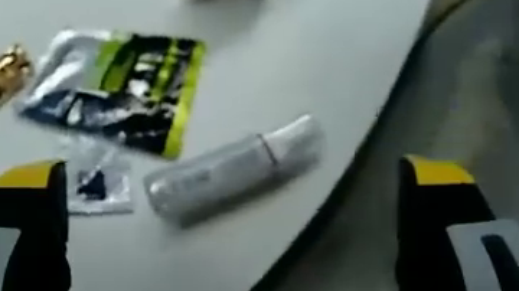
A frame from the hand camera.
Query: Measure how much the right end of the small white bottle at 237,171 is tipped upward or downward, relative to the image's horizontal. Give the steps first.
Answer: Ends: right 321,130; left 151,204
Result: 23 degrees up
